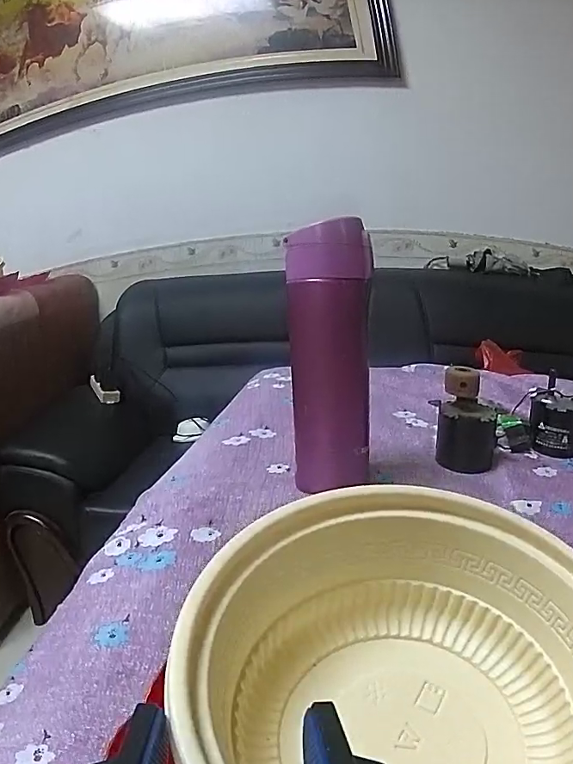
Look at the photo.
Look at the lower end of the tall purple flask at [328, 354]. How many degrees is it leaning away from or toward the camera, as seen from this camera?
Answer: 7 degrees away.
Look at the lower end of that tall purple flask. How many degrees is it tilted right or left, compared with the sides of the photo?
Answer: 1 degree right.
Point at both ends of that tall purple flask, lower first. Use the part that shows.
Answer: [329, 493] and [323, 216]
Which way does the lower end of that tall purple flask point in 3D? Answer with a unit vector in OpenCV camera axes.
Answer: [0.03, 0.98, 0.17]
